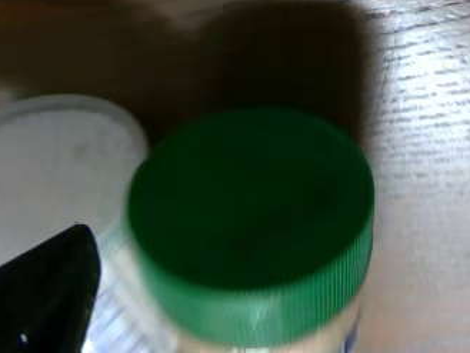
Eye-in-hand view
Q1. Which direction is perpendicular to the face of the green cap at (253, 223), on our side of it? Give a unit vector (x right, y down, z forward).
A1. [-0.13, -0.65, -0.75]

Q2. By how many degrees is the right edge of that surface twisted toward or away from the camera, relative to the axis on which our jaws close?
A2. Toward by 1 deg.

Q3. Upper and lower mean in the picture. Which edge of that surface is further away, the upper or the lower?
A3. Upper.

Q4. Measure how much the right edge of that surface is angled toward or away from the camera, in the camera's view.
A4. Toward by 7 deg.

